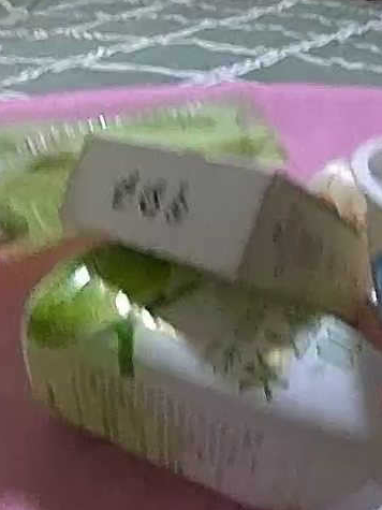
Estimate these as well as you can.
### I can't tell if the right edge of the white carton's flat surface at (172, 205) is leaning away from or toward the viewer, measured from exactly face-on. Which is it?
Toward

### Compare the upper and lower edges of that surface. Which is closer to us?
Lower

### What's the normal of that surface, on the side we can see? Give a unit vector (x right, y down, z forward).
[-0.56, -0.21, -0.80]

